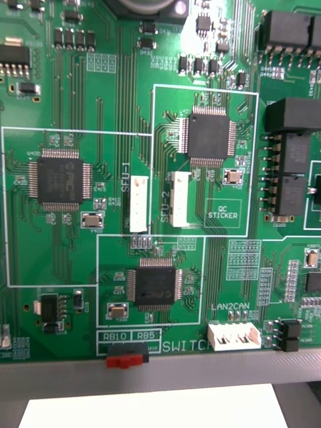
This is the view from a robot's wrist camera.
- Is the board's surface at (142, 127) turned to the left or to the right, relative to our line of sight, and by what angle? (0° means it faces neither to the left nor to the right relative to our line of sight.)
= 4° to the right
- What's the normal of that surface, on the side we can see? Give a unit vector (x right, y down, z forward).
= (0.14, 0.13, -0.98)
